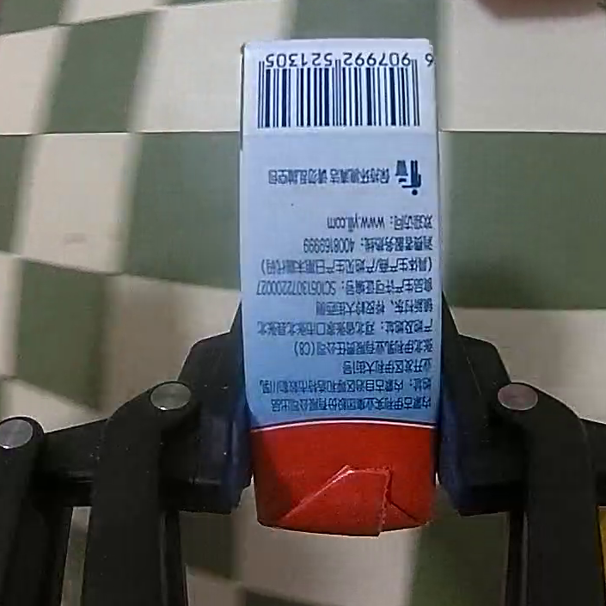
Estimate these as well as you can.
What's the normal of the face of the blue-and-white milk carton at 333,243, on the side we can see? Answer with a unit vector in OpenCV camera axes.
[-0.12, 0.21, -0.97]
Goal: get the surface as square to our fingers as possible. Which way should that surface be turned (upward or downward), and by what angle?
turn it 18 degrees down
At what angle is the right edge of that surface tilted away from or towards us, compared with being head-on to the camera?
4 degrees towards
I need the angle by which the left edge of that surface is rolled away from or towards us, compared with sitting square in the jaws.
3 degrees away
